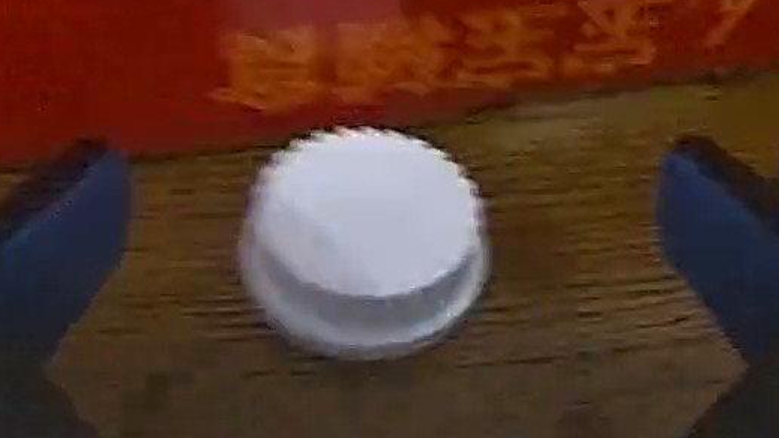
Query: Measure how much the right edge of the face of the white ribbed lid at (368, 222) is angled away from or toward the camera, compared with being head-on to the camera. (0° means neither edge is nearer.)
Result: Away from the camera by 7 degrees.
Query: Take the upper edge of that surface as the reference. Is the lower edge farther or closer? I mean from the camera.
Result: Closer.
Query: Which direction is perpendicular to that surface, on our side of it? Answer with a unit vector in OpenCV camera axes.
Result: (0.11, -0.54, -0.83)
